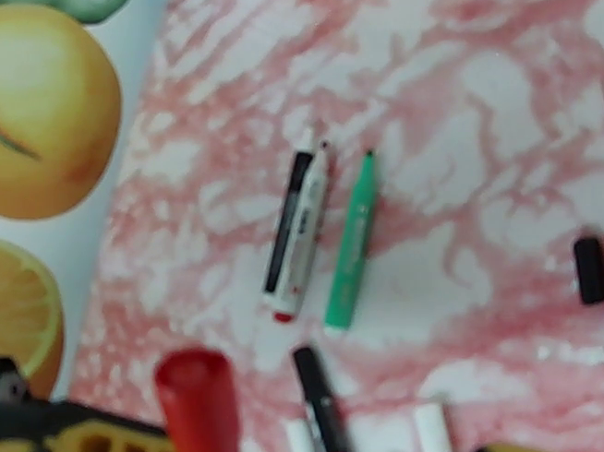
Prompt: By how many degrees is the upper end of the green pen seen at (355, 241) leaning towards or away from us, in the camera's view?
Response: 10° away from us

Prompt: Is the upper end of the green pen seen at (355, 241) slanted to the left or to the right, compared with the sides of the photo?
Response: to the right

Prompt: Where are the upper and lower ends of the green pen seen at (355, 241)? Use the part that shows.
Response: (372, 151) and (335, 330)

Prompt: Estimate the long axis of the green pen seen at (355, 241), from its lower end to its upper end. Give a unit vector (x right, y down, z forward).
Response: [0.21, -0.96, 0.17]

